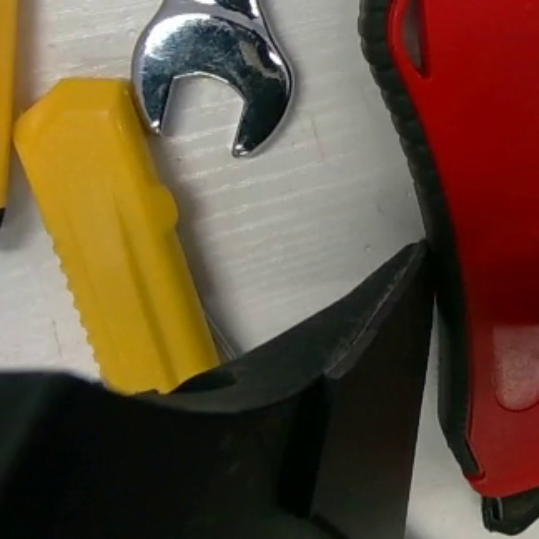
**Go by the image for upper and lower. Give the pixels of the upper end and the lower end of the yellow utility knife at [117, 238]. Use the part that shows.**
[59, 80] and [173, 388]

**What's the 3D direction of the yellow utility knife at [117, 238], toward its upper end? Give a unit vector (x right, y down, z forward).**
x=-0.29, y=-0.92, z=-0.28

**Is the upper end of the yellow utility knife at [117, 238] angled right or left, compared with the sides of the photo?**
left

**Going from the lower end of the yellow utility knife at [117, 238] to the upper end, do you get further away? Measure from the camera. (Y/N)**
N

